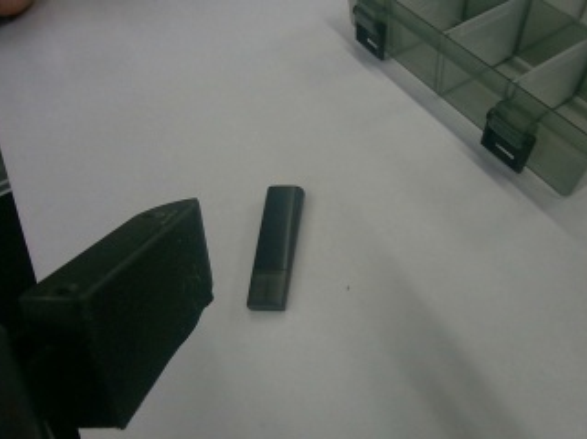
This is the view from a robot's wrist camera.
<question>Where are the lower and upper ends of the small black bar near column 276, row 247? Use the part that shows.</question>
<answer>column 264, row 311 and column 288, row 185</answer>
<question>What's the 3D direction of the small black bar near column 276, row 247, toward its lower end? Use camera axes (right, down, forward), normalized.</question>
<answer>[-0.15, 0.87, -0.48]</answer>
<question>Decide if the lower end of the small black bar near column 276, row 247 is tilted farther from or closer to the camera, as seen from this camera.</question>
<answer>closer</answer>
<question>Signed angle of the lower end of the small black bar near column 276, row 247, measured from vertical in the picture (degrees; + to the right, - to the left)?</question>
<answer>-11</answer>
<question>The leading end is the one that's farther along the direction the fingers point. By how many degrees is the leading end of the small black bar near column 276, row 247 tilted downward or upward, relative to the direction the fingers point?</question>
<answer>42 degrees up</answer>
